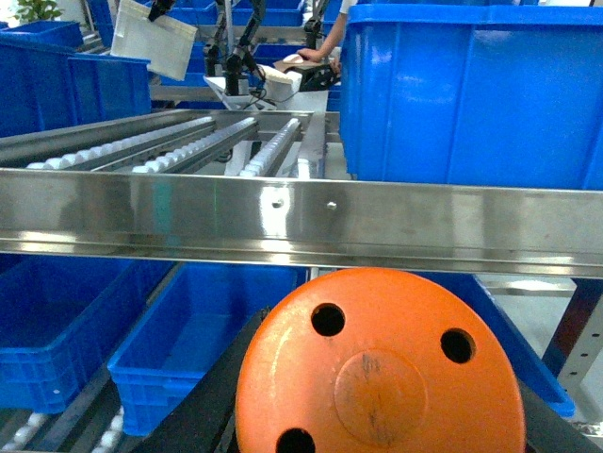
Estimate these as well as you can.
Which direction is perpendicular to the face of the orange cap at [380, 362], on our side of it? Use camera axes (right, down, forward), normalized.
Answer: x=-0.03, y=-0.32, z=-0.95
